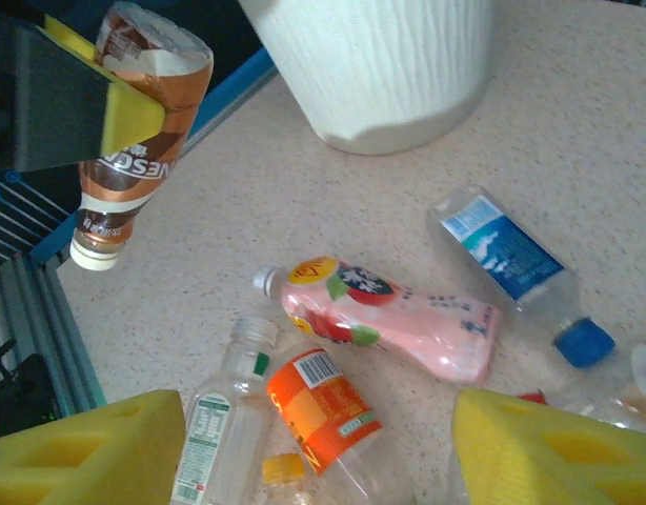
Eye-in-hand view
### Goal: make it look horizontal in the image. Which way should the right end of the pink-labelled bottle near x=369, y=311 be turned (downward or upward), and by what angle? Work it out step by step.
Ends: right x=493, y=352; left x=255, y=273
Result: turn it up by 18 degrees

